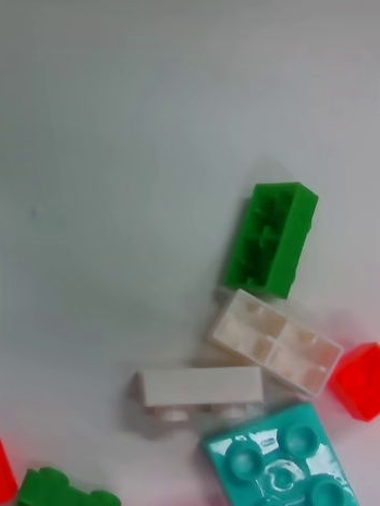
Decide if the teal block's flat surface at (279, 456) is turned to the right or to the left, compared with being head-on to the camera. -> to the right
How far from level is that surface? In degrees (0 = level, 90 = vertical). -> 5°
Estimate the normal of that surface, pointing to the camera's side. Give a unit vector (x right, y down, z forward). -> [0.15, -0.22, -0.96]
